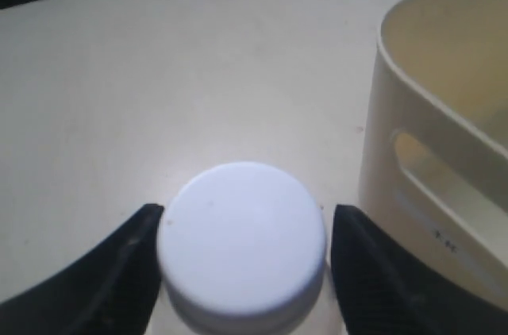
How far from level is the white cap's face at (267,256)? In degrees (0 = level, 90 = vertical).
6°
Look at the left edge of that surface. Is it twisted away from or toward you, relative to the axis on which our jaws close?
away
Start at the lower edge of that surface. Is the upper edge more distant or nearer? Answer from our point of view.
more distant
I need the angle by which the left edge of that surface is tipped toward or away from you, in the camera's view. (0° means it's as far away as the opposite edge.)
away by 5°
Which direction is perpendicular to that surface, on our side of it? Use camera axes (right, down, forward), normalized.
(-0.11, -0.53, -0.84)
